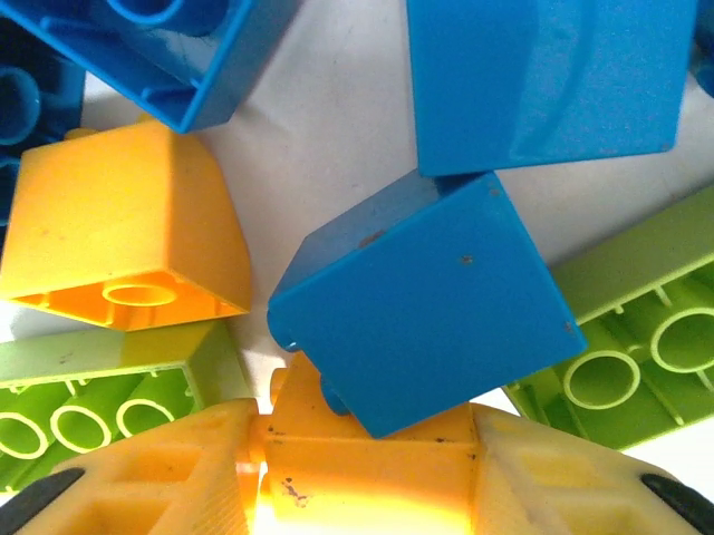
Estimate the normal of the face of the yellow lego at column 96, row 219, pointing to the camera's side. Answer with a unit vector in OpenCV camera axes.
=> [-0.17, -0.30, -0.94]
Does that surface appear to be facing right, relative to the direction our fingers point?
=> No
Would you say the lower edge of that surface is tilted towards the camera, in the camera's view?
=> Yes
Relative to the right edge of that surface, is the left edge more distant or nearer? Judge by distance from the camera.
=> More distant
